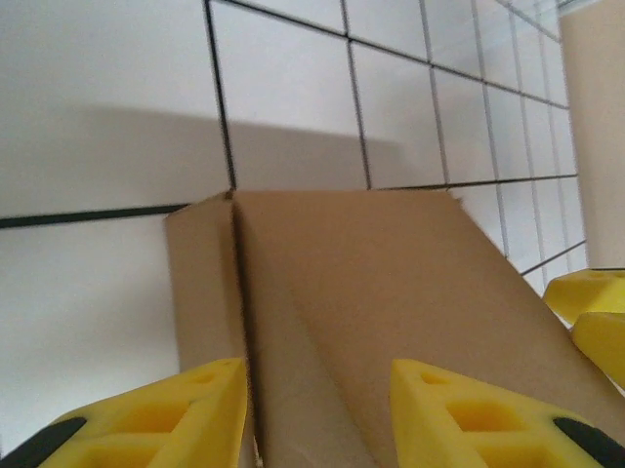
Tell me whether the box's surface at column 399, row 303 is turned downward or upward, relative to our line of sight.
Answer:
up
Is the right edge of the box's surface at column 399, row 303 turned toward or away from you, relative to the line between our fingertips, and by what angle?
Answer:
28° away
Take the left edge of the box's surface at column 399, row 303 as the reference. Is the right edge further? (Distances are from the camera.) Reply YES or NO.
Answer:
YES
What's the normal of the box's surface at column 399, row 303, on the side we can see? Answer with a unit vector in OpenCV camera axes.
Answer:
[0.47, -0.63, -0.62]
